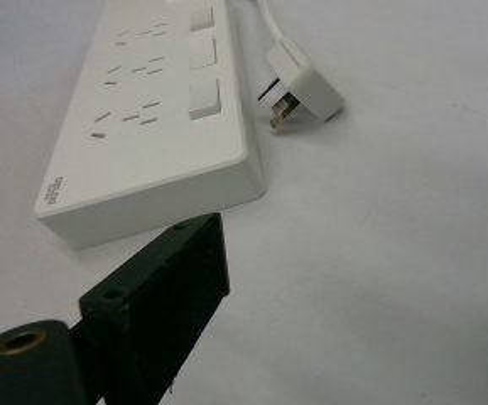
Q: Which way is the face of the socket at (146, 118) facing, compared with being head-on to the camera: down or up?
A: up
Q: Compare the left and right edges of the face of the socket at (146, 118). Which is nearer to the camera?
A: right
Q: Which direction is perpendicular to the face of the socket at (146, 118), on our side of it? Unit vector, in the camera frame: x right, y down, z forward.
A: x=-0.34, y=-0.60, z=-0.72
